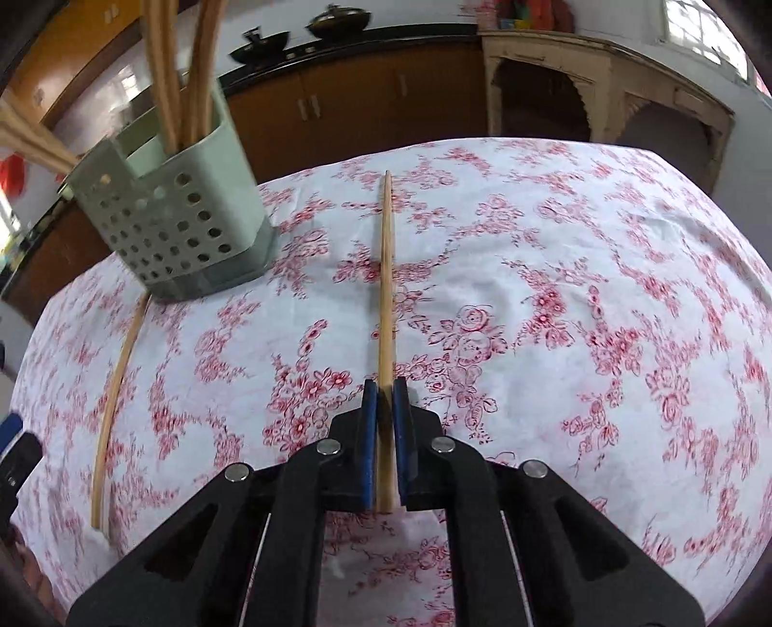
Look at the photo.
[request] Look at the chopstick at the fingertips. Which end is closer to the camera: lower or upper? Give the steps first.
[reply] Ends: lower <385, 512>; upper <387, 170>
Axis, upper to lower (right, down, forward): [-0.01, 0.78, -0.63]
Result: The lower end.
